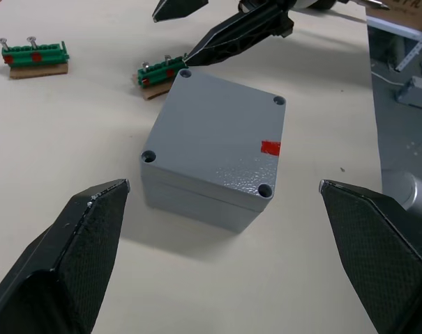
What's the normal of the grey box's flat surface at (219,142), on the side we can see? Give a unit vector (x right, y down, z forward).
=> (0.17, -0.50, -0.85)
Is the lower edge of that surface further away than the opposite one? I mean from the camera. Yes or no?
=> No
